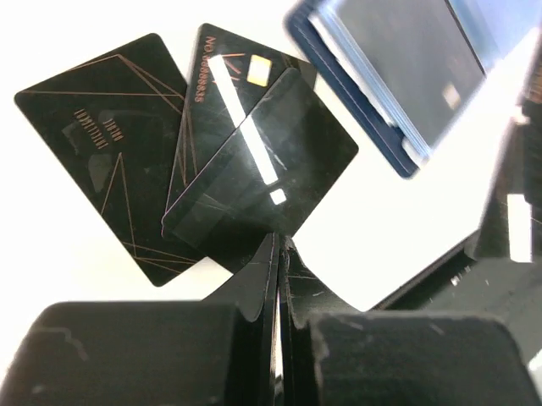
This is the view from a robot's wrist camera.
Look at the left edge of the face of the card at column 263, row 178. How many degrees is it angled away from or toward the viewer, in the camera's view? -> toward by 23 degrees
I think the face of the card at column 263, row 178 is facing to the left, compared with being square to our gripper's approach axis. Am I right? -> nope
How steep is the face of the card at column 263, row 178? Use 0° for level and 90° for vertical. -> 1 degree
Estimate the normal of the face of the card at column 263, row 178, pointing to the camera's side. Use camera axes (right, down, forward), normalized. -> (0.41, 0.19, -0.89)
